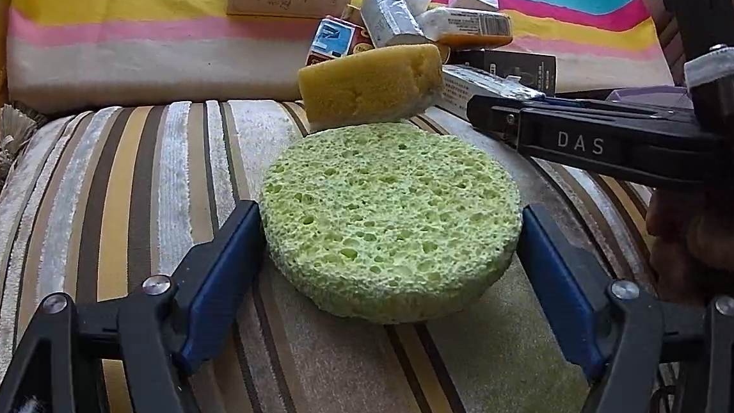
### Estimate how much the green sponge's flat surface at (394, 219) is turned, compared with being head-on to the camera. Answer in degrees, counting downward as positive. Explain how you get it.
Normal (right, down, forward): x=0.00, y=-0.69, z=-0.73
Result: -42

